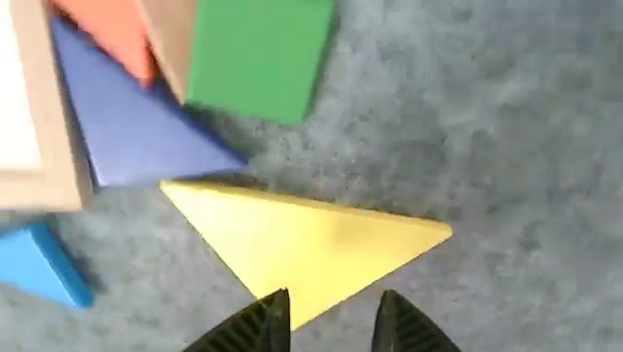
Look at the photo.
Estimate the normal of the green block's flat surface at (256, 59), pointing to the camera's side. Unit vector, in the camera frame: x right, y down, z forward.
[0.20, 0.34, -0.92]
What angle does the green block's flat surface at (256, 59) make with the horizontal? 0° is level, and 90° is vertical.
13 degrees.
